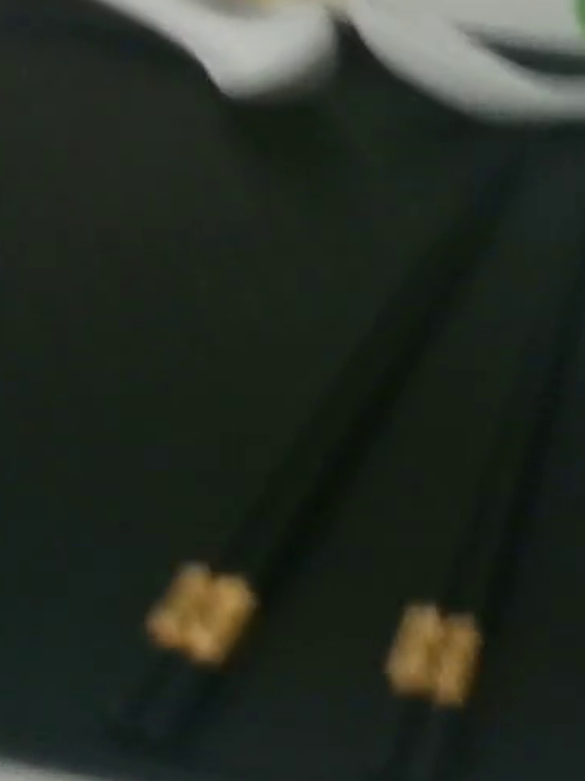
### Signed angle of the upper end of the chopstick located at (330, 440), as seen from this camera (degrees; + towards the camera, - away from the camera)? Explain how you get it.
Ends: upper (510, 168); lower (130, 742)
Axis, lower to upper (right, down, forward): x=0.41, y=-0.61, z=0.68
Result: -44

